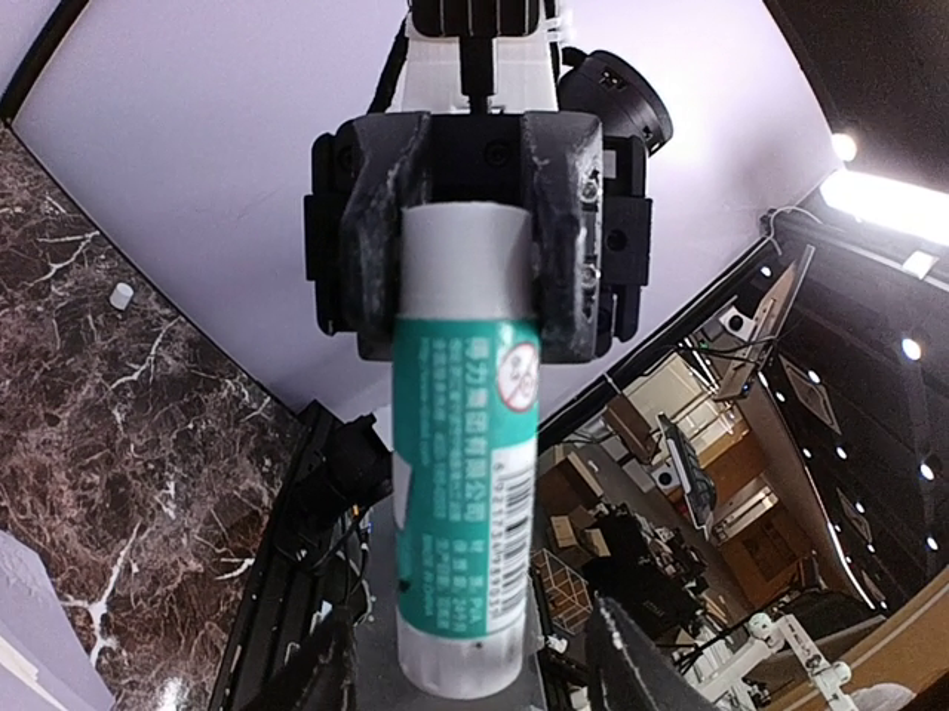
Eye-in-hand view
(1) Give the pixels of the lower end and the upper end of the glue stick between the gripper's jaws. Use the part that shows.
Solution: [462, 698] and [464, 203]
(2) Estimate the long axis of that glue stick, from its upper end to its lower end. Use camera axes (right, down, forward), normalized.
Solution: [-0.01, 0.99, 0.13]
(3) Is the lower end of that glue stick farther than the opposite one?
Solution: yes
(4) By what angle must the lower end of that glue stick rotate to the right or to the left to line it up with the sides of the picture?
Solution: 0 deg
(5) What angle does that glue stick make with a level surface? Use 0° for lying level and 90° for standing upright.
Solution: 41 deg
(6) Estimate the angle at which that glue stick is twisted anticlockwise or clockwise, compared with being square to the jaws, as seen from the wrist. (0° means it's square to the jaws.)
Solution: 1 deg clockwise
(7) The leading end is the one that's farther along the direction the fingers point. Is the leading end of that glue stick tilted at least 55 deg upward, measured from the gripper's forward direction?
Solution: yes
